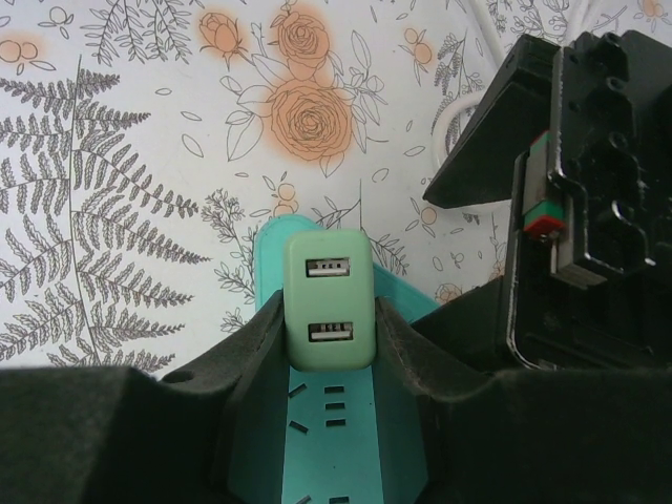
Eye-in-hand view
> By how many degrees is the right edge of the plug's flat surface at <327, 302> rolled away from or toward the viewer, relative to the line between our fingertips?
5° toward the viewer
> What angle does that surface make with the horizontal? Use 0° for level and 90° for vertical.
23°
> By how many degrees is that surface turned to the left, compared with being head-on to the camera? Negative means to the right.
6
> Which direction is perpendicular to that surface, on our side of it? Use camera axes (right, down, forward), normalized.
x=-0.09, y=-0.09, z=-0.99
